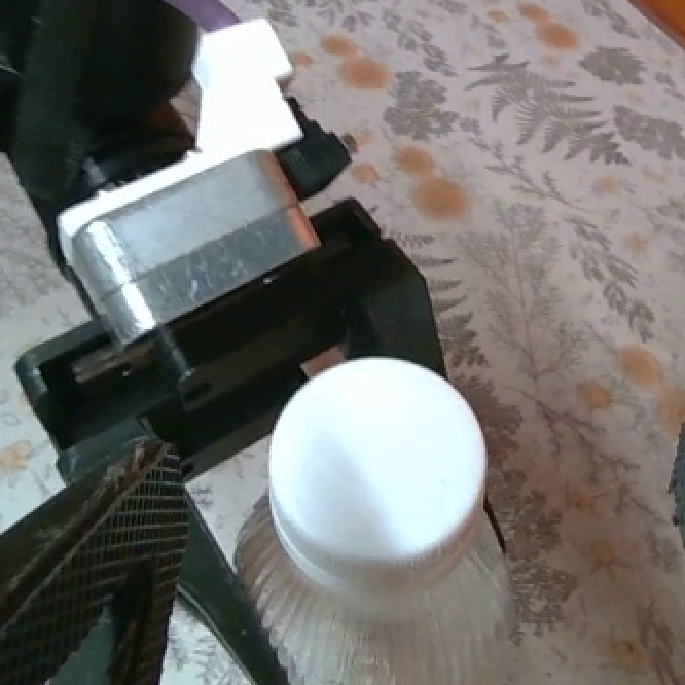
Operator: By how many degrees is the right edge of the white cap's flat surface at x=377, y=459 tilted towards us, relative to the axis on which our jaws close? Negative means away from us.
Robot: -6
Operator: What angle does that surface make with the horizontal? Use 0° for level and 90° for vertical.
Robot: 8°
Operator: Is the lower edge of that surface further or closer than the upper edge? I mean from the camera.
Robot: closer
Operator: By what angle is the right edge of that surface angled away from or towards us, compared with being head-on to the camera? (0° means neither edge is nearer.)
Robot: 3° away from us
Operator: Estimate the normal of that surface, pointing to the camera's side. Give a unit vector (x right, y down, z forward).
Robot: (0.02, -0.46, -0.89)
